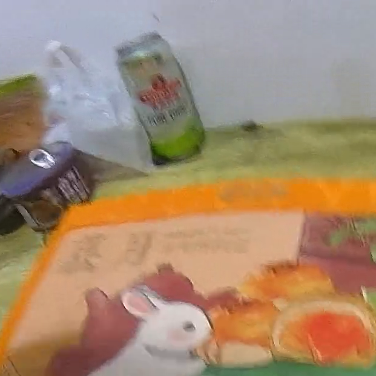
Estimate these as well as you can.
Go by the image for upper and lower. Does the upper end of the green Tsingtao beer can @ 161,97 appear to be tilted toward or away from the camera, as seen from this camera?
Toward the camera

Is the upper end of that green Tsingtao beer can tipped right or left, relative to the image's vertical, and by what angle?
Left by 22 deg

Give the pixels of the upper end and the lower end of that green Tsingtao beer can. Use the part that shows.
137,38 and 186,158

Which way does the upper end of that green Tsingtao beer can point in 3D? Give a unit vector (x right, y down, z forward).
[-0.33, -0.80, -0.50]

